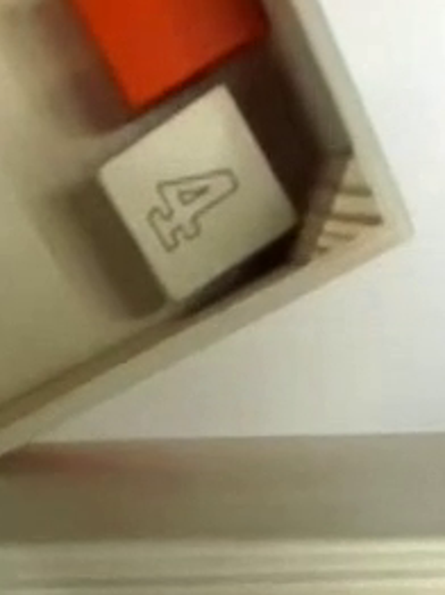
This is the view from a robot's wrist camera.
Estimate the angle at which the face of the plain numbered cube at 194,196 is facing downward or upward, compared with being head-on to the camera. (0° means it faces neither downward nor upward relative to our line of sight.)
0 degrees
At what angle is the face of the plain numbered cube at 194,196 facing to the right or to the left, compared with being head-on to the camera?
4 degrees right
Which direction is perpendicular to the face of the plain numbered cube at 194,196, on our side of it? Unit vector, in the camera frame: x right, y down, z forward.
x=0.09, y=0.05, z=-0.99
